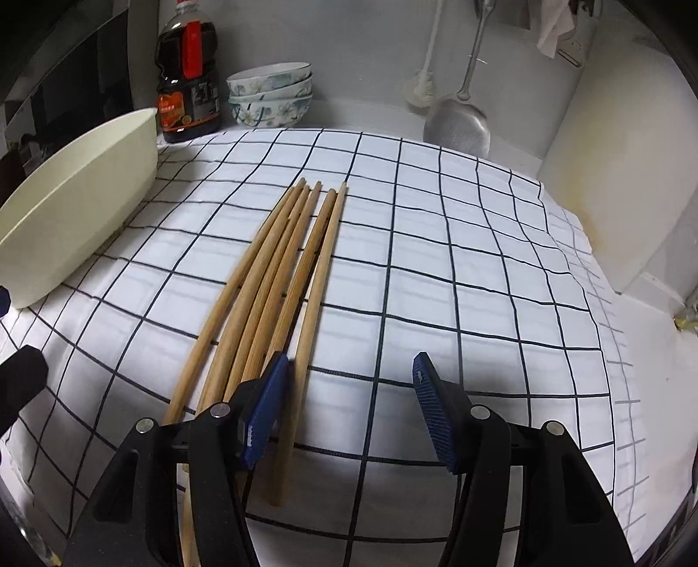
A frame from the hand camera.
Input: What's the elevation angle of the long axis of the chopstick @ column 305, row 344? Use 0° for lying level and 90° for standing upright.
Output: 0°
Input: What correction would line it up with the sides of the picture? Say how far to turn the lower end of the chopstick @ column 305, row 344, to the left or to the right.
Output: turn it right by 12°
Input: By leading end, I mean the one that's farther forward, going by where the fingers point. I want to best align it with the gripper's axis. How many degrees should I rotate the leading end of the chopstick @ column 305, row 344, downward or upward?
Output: turn it down by 38°
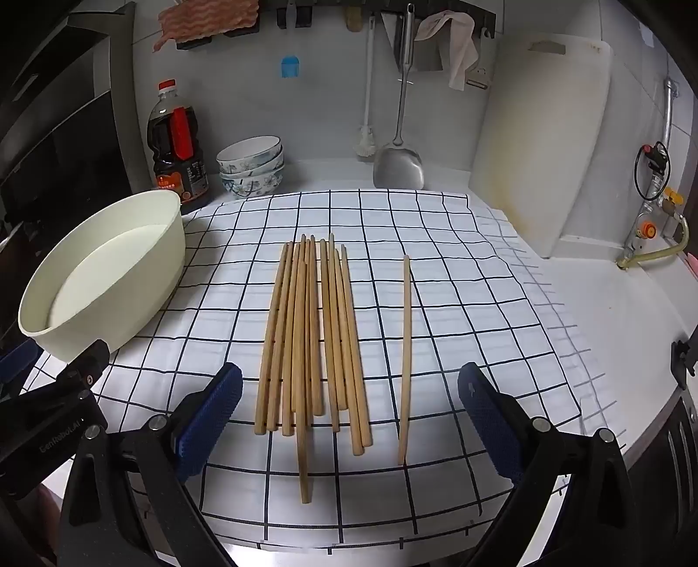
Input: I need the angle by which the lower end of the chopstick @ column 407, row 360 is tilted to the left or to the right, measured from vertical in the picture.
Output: left by 2°
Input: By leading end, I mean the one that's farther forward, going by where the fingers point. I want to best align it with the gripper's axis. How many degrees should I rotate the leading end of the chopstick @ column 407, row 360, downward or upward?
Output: turn it down by 30°
